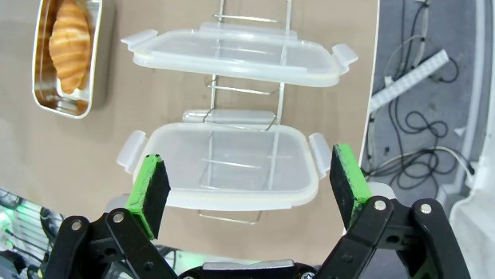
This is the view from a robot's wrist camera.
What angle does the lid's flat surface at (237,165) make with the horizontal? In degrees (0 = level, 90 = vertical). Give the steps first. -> Normal (right, down, forward): x=0.05, y=-0.87, z=-0.49
Up: x=-0.12, y=0.28, z=-0.95
Result: 77°
